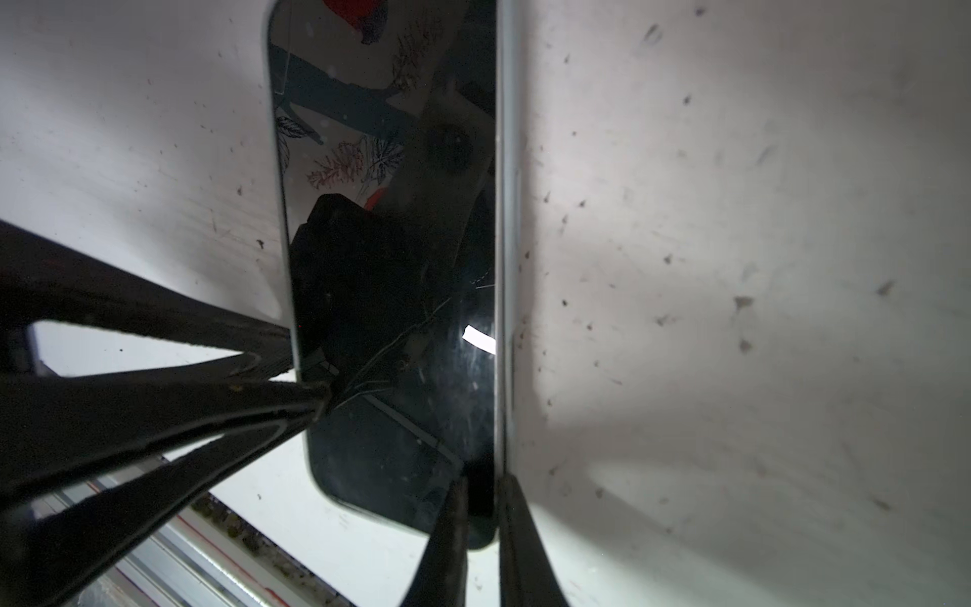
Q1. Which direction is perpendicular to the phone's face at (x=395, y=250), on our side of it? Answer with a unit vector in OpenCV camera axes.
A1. (-0.30, 0.20, -0.93)

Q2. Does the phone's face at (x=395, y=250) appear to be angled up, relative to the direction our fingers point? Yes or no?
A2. yes

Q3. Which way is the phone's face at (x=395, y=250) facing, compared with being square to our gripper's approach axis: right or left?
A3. left

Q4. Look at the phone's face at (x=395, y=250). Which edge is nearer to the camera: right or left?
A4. right

